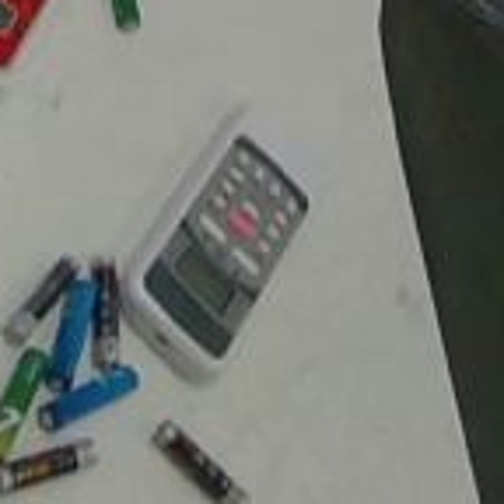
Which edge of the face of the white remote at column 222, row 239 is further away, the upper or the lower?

Upper

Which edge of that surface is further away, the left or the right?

Right

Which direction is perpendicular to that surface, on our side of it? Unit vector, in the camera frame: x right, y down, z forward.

[0.59, -0.35, -0.73]

